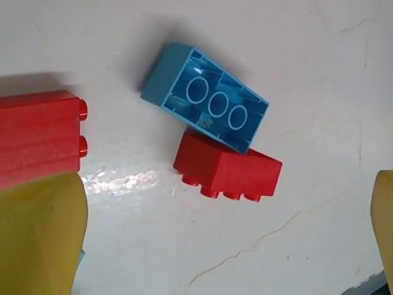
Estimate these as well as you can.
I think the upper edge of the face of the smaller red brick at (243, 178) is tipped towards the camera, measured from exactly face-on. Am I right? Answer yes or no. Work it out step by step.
Normal (right, down, forward): [0.60, 0.28, -0.75]
Result: Yes

